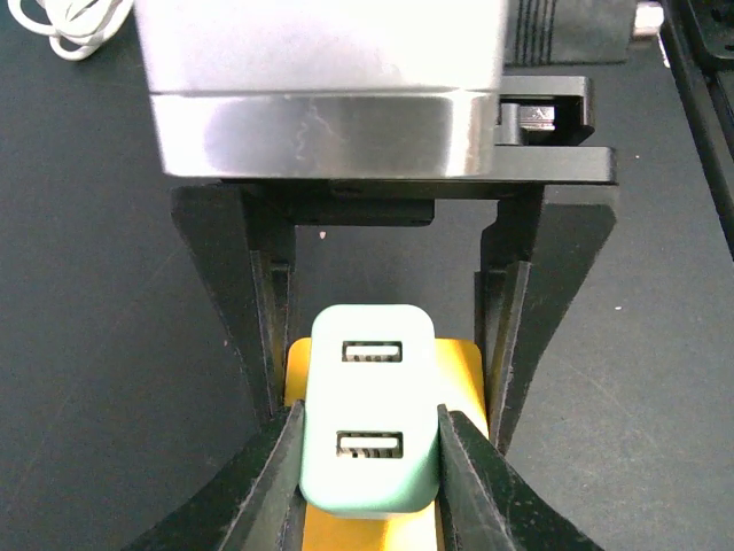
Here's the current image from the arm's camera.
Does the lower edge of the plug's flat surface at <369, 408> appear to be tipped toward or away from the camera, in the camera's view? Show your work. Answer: Normal (right, down, forward): (-0.04, -0.50, -0.86)
Result: Toward.
